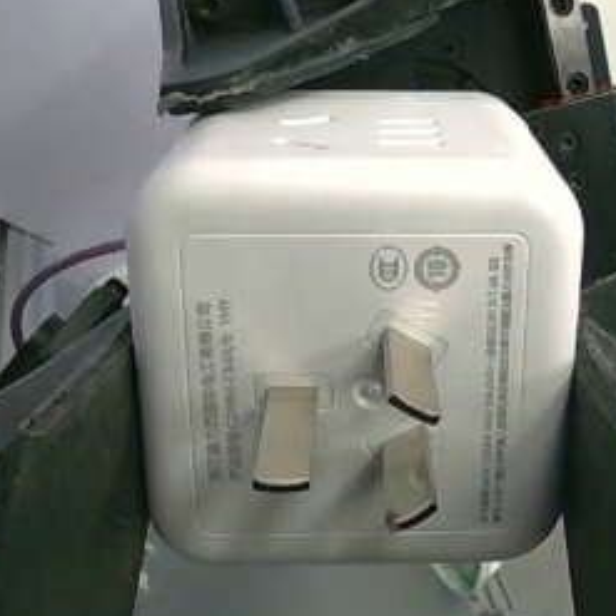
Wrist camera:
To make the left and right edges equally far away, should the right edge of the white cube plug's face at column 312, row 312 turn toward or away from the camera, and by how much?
turn it away from the camera by 2 deg
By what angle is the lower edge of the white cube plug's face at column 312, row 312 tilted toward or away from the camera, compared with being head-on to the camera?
away from the camera by 22 deg
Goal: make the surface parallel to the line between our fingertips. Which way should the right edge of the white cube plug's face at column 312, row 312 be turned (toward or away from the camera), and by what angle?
turn it toward the camera by 4 deg
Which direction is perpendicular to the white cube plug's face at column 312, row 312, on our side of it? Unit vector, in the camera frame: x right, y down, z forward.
(-0.04, 0.37, -0.93)
